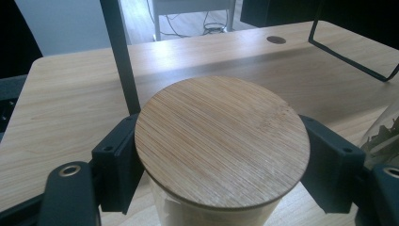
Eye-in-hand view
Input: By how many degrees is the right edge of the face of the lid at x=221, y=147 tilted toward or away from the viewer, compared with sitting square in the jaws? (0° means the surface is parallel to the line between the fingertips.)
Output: 2 degrees away
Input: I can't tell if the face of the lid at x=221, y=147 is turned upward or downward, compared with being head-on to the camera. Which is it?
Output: up
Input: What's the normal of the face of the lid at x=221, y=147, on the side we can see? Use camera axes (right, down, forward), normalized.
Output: (0.04, -0.70, -0.71)
